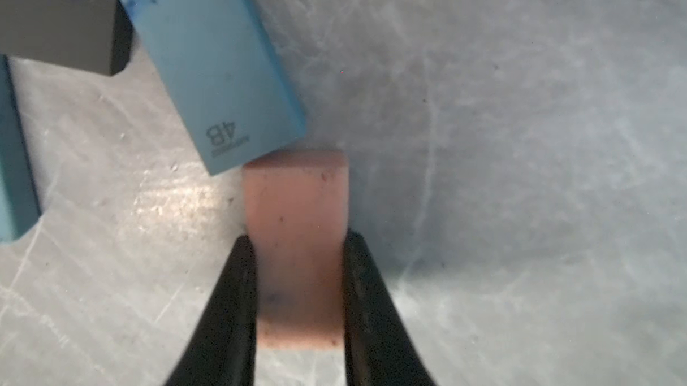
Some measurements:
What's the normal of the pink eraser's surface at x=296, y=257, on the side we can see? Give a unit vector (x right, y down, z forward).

x=0.06, y=0.47, z=-0.88

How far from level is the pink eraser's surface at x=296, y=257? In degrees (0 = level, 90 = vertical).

2°.

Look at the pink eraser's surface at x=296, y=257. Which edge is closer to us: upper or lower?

Upper.

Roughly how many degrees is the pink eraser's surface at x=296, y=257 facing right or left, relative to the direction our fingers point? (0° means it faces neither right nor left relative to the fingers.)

Left by 2°.

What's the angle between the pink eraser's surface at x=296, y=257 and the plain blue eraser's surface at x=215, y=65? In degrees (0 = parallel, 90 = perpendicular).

3°.

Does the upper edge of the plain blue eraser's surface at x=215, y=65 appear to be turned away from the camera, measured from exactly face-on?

No.

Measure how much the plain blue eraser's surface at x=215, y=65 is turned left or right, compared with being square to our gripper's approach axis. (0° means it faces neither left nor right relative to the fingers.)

Left by 2°.

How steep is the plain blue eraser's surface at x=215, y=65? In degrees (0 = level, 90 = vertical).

0°.

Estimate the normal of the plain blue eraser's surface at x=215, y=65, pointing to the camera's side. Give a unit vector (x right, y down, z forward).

x=0.05, y=0.52, z=-0.86

